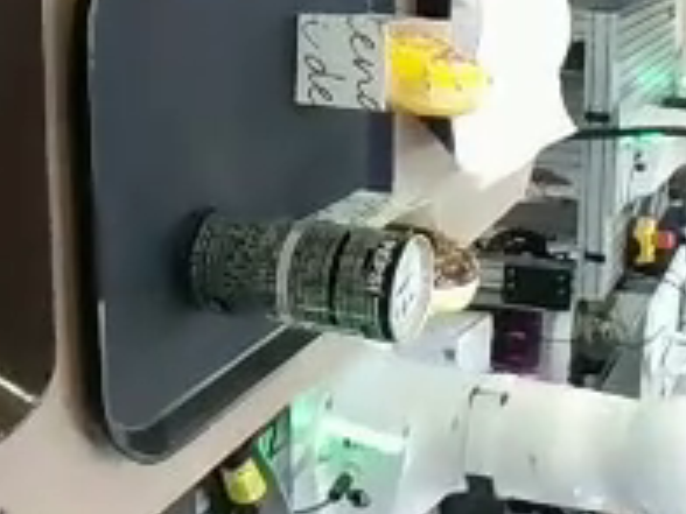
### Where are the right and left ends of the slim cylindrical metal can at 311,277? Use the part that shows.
433,294 and 189,260

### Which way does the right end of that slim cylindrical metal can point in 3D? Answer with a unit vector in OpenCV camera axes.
(0.91, 0.12, -0.40)

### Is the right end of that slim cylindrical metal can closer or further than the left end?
closer

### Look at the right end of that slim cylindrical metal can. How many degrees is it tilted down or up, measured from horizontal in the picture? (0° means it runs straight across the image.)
down by 8°

